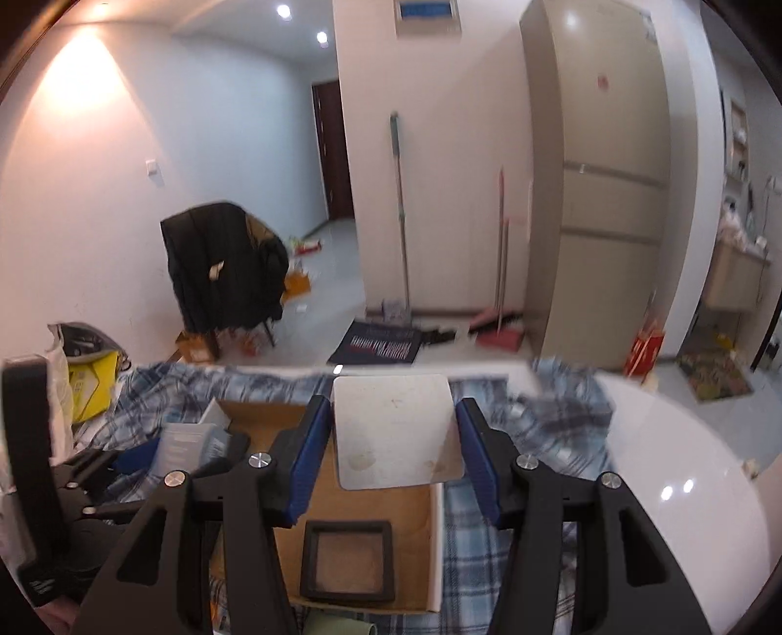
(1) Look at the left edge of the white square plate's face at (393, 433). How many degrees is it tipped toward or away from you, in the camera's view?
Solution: 7° toward
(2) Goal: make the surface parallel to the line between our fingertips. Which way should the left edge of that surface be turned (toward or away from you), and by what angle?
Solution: Turn it 6° away from me
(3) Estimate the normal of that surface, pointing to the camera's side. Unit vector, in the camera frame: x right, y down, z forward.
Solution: x=0.12, y=-0.49, z=-0.86
